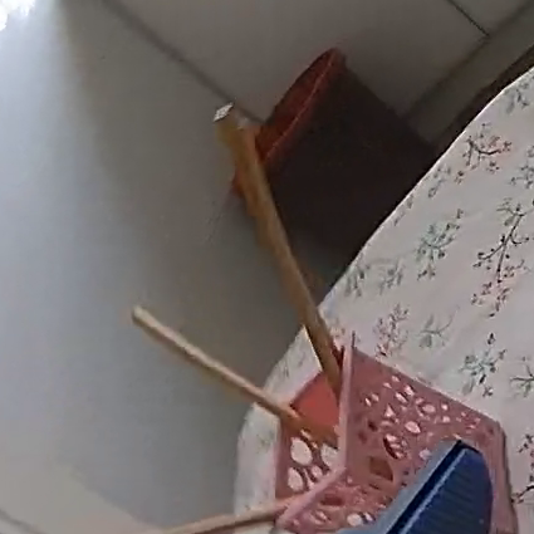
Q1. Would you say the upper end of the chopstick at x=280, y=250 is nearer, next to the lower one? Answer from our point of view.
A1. yes

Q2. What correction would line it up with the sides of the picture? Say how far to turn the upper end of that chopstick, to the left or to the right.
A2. turn it right by 23°

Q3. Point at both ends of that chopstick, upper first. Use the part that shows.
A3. x=226, y=105 and x=346, y=391

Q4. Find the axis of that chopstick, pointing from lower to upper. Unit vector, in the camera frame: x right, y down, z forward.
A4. [-0.41, -0.86, -0.29]

